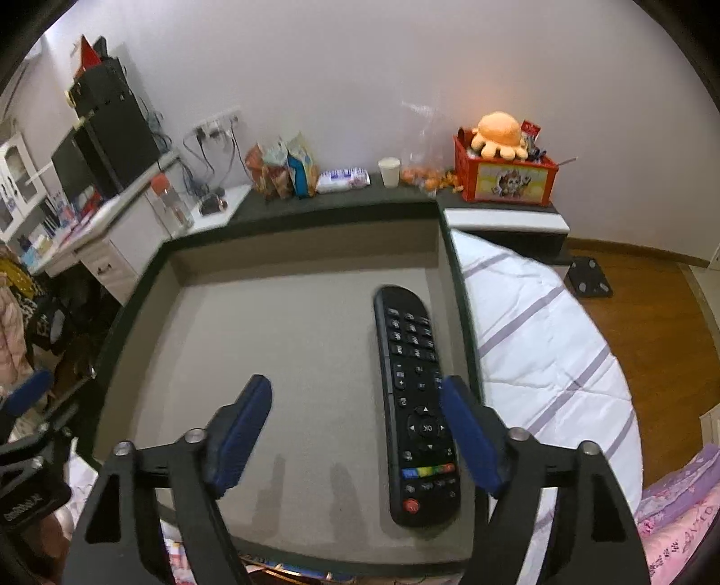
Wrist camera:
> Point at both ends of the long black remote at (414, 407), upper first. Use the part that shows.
(395, 283) and (427, 528)
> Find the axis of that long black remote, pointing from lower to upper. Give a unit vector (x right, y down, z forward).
[-0.06, -0.76, 0.65]
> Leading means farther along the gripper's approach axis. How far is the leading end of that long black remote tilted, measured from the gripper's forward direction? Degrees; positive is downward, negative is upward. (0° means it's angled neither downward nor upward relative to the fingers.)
-38
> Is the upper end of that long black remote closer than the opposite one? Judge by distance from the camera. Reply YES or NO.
NO
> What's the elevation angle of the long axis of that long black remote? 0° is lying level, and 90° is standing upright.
1 degree
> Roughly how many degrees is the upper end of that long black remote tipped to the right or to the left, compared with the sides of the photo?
7 degrees to the left
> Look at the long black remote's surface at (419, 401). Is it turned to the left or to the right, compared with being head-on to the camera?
To the right
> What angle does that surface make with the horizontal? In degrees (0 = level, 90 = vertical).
22 degrees
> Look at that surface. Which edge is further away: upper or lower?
The upper edge
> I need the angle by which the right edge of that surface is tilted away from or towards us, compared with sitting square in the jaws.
12 degrees away from us
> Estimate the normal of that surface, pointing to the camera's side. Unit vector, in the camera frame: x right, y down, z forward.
[0.23, -0.64, -0.73]
